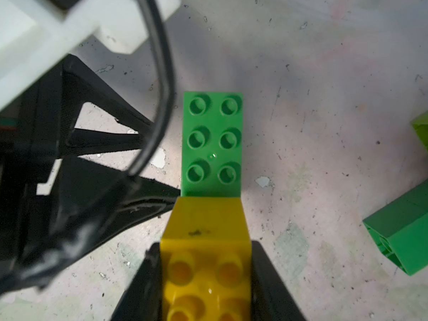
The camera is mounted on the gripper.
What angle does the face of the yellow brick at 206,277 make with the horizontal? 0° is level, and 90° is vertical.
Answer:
9°.
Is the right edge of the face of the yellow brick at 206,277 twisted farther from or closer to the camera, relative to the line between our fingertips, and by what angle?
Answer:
1° farther.
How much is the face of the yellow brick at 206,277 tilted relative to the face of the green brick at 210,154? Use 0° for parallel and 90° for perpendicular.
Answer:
6°.
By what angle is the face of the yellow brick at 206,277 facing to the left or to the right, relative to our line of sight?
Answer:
2° right.
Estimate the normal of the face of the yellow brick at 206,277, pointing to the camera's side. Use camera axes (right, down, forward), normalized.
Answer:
x=0.07, y=0.02, z=-1.00
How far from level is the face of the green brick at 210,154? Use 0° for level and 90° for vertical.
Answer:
3°.
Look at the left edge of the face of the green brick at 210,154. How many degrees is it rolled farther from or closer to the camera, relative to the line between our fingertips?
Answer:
1° farther.
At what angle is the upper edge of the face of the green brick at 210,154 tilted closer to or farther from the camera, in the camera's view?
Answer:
6° closer.
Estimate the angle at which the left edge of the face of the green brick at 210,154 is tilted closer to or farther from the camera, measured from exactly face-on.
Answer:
1° closer.
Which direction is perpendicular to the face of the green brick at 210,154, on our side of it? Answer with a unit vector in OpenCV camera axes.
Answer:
x=0.03, y=0.12, z=-0.99
